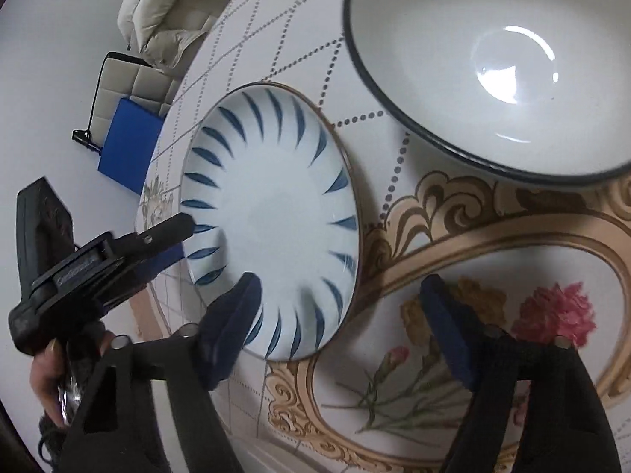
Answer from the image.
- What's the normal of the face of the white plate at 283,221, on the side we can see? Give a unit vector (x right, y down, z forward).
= [-0.61, 0.15, -0.78]
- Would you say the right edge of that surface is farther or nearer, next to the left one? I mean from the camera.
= Nearer.
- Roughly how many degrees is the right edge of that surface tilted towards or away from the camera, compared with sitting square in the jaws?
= Towards by 32 degrees.
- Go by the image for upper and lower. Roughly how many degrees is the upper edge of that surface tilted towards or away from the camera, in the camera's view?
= Towards by 8 degrees.
